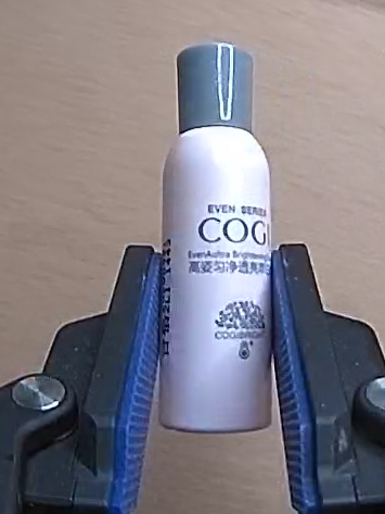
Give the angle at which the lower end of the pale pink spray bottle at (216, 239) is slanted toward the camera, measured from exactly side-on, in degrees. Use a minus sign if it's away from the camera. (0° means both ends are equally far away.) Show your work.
Ends: lower (213, 434); upper (219, 42)
Axis, upper to lower (right, down, forward): (-0.02, 0.99, -0.12)
Result: 9
